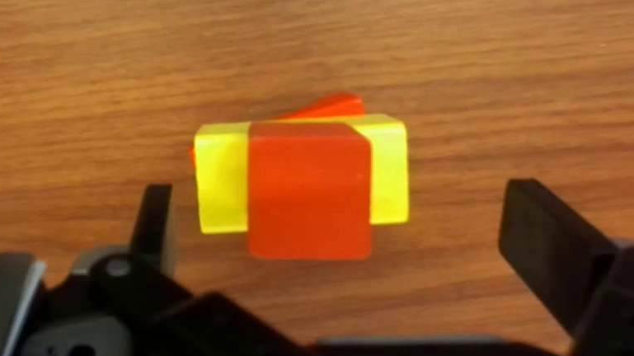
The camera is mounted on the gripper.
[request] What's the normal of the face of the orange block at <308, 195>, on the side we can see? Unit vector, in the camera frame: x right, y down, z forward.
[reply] (0.06, 0.26, -0.96)
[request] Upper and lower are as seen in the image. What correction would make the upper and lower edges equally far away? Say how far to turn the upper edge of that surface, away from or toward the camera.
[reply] turn it 17 deg away from the camera
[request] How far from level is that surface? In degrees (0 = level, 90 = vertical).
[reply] 5 deg
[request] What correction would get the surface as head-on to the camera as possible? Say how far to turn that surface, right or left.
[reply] turn it 3 deg left
